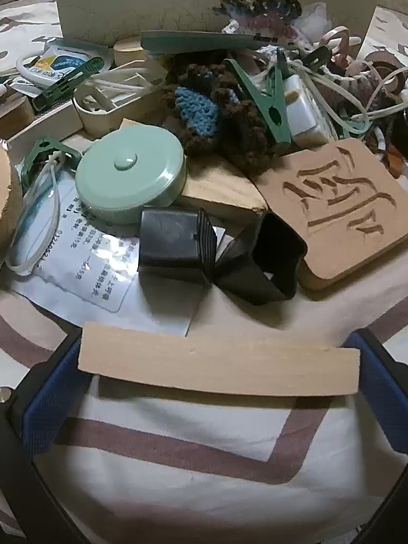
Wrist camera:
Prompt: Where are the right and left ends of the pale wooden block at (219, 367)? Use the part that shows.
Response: (359, 373) and (80, 342)

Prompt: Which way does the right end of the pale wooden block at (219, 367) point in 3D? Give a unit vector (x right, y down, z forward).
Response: (0.99, 0.13, -0.01)

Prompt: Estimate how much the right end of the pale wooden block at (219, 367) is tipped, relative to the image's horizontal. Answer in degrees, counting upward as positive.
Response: -6

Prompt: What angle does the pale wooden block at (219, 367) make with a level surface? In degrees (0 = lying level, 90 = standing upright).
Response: 0 degrees

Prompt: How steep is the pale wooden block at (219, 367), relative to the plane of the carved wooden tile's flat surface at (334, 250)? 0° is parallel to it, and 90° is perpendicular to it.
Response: 3 degrees

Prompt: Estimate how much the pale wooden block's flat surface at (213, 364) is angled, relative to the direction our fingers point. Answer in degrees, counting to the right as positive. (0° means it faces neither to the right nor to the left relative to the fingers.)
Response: 3

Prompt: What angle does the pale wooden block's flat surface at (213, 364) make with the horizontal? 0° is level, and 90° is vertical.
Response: 9 degrees

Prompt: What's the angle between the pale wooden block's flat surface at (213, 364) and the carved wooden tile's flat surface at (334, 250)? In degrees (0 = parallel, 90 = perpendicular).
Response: 9 degrees

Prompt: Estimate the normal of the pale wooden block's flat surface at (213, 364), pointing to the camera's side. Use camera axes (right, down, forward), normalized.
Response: (0.02, -0.25, -0.97)

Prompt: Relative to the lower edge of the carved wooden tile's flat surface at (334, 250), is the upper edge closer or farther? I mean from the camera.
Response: farther

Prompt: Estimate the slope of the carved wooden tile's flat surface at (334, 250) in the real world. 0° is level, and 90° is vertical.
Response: 3 degrees

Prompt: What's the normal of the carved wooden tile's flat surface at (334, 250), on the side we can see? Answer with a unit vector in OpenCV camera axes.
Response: (-0.02, -0.39, -0.92)

